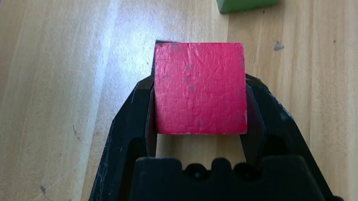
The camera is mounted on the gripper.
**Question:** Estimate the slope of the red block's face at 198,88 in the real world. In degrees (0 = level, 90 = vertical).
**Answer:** 4 degrees

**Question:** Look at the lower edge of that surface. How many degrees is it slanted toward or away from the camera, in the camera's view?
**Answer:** 4 degrees toward

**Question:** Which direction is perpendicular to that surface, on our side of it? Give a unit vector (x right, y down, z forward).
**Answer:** x=-0.01, y=-0.02, z=-1.00

